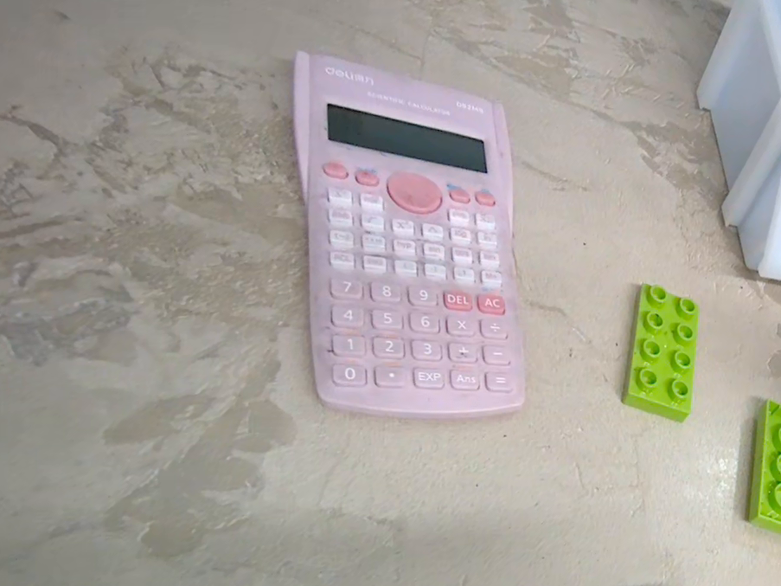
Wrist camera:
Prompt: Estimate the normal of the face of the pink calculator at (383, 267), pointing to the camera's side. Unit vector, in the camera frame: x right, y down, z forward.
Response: [0.04, -0.57, -0.82]

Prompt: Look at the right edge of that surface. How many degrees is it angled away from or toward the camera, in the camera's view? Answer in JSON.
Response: {"direction": "away", "degrees": 3}

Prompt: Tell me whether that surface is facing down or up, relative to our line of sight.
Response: Up.

